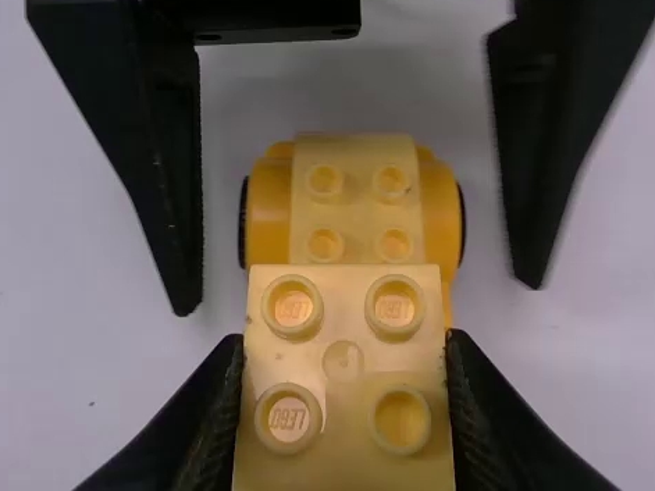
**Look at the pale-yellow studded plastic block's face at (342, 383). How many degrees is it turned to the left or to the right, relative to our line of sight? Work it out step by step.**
Normal (right, down, forward): (-0.02, -0.38, -0.92)
Result: 0°

